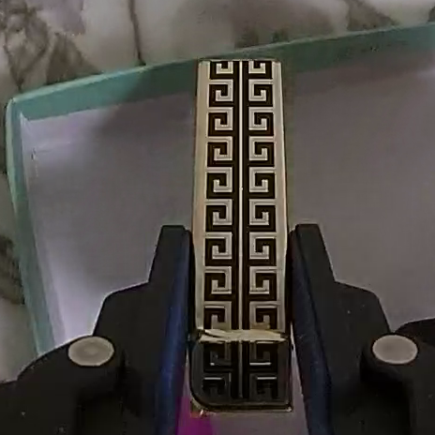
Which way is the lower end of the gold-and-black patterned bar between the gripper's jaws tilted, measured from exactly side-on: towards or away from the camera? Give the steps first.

Ends: lower column 239, row 411; upper column 243, row 58
Axis, upper to lower (right, down, forward): x=-0.03, y=0.95, z=-0.30
Result: towards the camera

